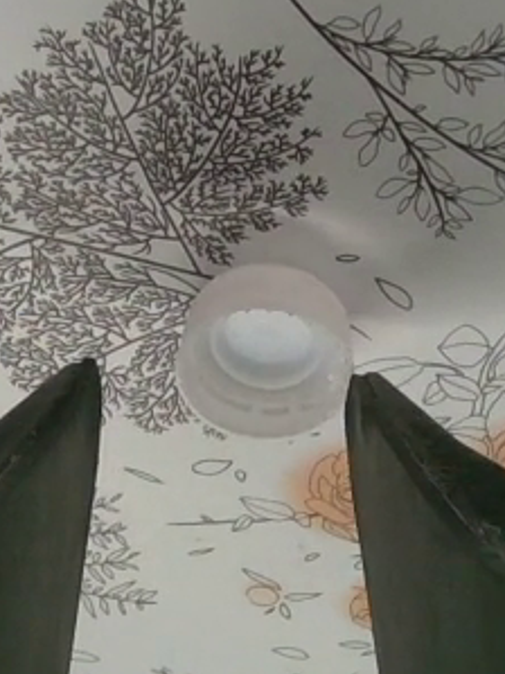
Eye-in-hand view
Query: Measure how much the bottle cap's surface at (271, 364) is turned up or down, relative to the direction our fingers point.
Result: up by 25 degrees
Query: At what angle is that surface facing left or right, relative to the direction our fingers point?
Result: 0 degrees
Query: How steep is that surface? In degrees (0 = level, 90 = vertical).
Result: 11 degrees
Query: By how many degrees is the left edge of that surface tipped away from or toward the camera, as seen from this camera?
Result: toward the camera by 2 degrees
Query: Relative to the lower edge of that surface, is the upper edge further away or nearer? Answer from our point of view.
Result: nearer
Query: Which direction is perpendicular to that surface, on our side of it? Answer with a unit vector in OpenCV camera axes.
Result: (0.02, 0.48, -0.88)
